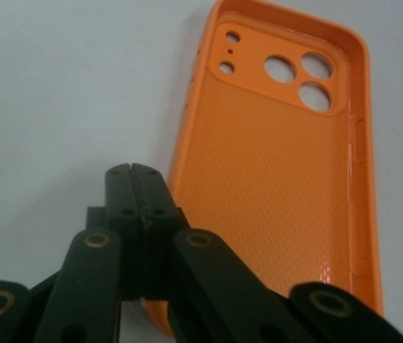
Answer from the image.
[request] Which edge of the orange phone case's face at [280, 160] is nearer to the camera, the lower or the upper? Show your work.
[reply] Normal (right, down, forward): x=0.38, y=-0.37, z=-0.85
Result: The lower edge
